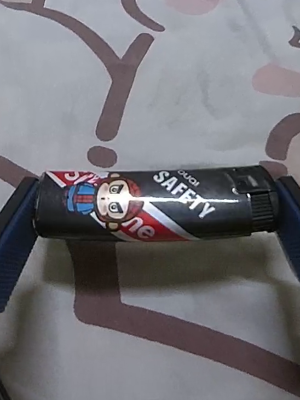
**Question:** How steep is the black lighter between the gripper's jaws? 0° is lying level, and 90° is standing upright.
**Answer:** 2 degrees.

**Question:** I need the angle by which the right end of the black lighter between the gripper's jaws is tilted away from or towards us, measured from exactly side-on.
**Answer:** 0 degrees.

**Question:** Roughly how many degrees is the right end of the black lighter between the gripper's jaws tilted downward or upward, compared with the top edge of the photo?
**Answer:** 2 degrees up.

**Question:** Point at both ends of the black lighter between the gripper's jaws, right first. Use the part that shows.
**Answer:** [277, 197] and [34, 206]

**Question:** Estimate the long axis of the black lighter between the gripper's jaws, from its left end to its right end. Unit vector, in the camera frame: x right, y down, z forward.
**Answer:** x=1.00, y=-0.03, z=-0.02

